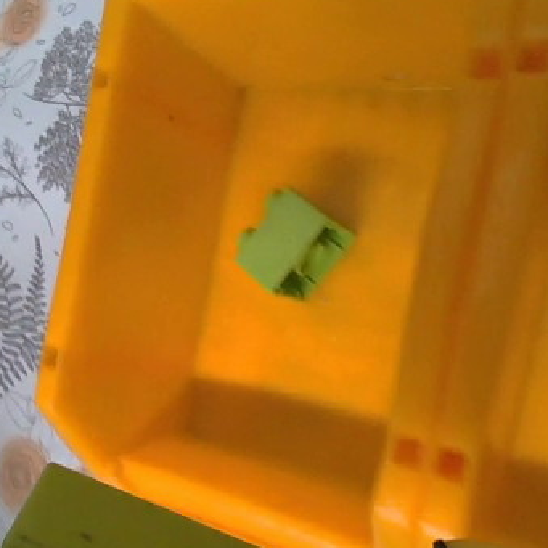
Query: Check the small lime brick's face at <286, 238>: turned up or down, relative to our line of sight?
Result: up
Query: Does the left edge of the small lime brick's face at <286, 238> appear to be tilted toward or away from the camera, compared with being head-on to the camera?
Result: away from the camera
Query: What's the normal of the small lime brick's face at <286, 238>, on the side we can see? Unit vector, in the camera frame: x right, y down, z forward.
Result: x=-0.44, y=-0.15, z=-0.89
